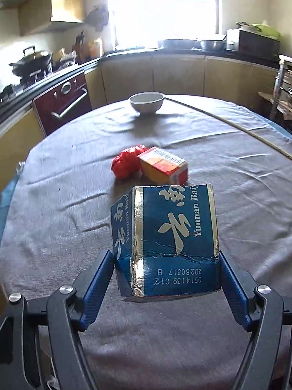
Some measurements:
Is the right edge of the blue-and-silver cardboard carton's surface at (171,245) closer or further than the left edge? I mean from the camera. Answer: Further
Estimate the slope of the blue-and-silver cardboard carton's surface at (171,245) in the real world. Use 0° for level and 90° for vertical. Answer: 22 deg
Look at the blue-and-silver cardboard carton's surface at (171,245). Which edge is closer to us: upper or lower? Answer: Lower
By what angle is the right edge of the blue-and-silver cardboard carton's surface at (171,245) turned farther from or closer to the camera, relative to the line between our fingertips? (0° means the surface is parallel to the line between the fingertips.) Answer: Farther by 13 deg
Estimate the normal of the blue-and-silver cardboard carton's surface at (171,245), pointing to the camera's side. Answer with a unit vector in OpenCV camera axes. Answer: (0.16, -0.44, -0.89)
